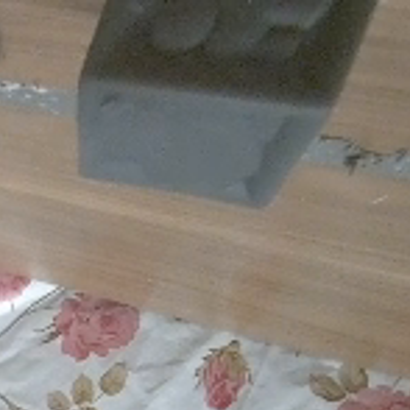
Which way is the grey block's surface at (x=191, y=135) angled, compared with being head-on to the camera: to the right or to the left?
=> left
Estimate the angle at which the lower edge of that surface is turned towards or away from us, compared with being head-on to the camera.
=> away by 63°
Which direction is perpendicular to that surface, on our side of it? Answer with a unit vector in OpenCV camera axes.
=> (-0.23, 0.89, -0.38)
